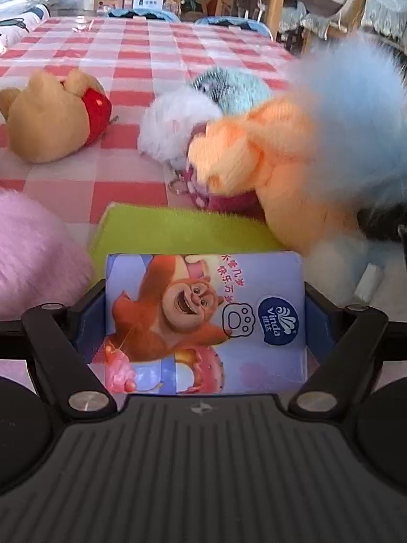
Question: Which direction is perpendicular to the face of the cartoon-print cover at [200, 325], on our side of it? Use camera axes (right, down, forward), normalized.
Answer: [-0.01, -0.26, -0.97]

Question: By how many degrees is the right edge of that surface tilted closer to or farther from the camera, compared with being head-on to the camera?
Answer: 1° closer

